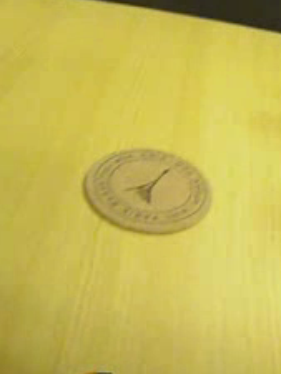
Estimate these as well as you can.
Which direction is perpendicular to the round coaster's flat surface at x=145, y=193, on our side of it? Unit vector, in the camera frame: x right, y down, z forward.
x=0.11, y=-0.72, z=-0.69
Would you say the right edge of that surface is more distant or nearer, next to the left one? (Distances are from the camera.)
More distant.
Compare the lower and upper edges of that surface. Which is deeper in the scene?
Upper.
